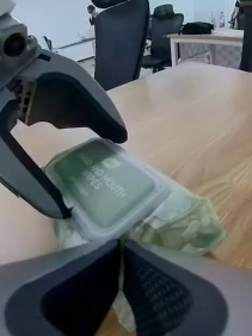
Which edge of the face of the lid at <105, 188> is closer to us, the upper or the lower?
lower
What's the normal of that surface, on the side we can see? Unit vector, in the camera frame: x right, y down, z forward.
[-0.15, -0.67, -0.72]
